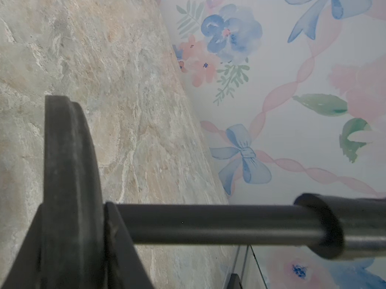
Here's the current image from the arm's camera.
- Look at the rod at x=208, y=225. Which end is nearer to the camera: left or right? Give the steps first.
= Ends: left x=118, y=225; right x=325, y=225
Axis, right to left (right, down, forward): (-0.92, 0.06, -0.39)
Result: Left.
